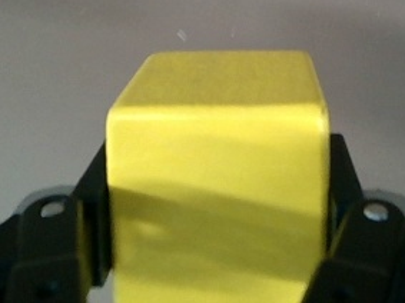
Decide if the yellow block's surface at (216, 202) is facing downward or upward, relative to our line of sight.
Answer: Down.
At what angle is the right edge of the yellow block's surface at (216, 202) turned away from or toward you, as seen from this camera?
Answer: 6° toward.
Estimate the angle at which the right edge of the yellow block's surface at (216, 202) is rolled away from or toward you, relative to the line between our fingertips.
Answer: 1° toward.
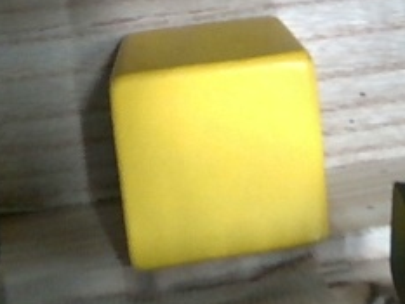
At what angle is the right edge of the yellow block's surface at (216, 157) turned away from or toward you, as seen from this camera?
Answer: 5° away.
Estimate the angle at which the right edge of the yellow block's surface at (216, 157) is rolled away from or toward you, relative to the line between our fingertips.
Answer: 6° away.
